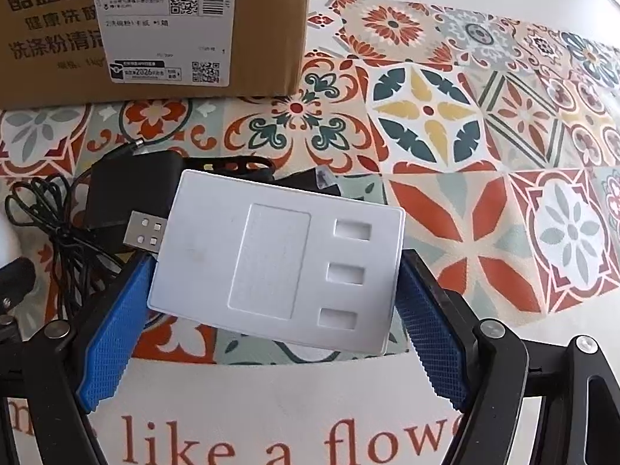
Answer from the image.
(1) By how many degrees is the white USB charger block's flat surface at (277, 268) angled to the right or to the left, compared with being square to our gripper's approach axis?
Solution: left by 3°
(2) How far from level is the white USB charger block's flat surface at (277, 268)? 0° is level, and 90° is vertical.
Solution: 12°
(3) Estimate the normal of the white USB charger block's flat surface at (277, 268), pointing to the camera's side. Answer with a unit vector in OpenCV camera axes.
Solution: x=0.06, y=-0.18, z=-0.98
